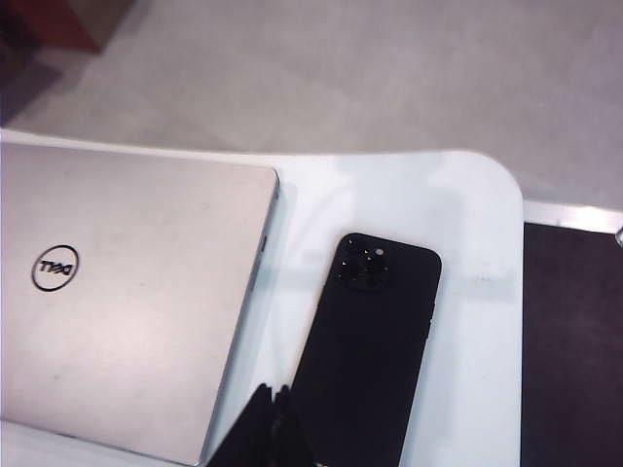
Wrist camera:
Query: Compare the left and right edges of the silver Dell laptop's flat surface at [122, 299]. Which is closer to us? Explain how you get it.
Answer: Normal (right, down, forward): (-0.14, -0.43, -0.89)
Result: right
